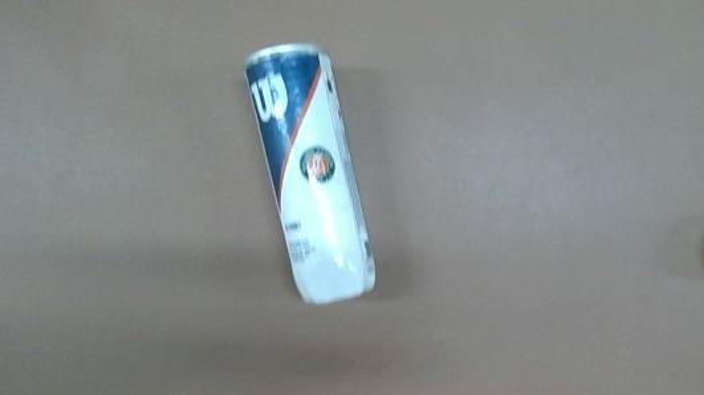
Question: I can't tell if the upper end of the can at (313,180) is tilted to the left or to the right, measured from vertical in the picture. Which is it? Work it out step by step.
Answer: Ends: upper (282,44); lower (341,300)
Result: To the left

